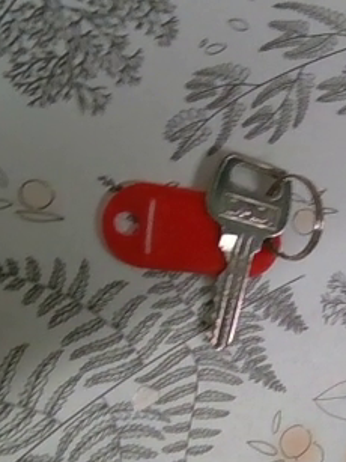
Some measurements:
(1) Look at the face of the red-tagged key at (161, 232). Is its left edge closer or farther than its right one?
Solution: Closer
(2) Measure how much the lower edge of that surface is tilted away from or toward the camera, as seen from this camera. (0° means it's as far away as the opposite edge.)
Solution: Toward the camera by 2°
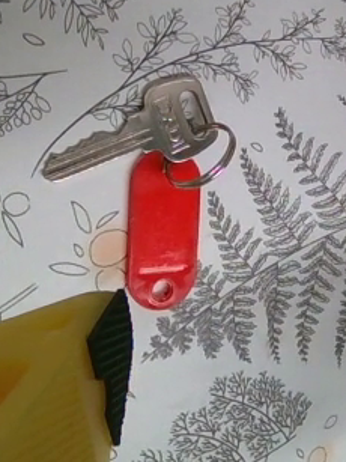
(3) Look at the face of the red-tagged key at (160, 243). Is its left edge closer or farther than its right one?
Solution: Closer
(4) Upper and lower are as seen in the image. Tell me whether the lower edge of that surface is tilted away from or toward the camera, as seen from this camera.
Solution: Away from the camera
